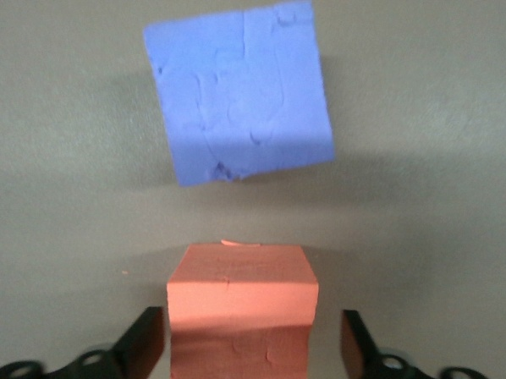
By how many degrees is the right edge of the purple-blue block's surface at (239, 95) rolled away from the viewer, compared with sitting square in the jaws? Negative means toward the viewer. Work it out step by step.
Normal (right, down, forward): [0.03, 0.10, -0.99]
Line between the fingertips: [1.00, -0.02, -0.06]
Result: 5

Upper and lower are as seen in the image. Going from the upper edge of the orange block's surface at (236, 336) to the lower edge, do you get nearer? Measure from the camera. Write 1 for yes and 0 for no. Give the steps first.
Normal (right, down, forward): [0.04, 0.09, -1.00]
Result: 0

